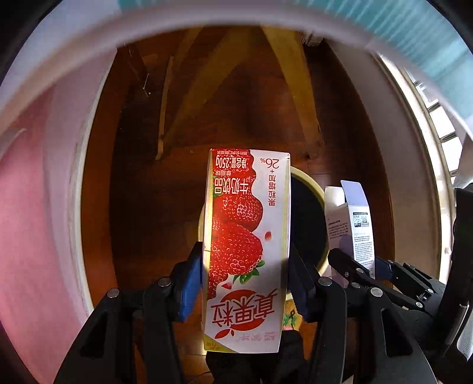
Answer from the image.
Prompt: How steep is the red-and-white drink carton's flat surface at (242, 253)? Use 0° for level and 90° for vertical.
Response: 7°

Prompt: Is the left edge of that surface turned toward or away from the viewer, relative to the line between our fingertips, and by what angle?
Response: 1° toward

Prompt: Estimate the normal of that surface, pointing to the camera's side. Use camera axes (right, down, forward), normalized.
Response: x=-0.01, y=-0.21, z=-0.98

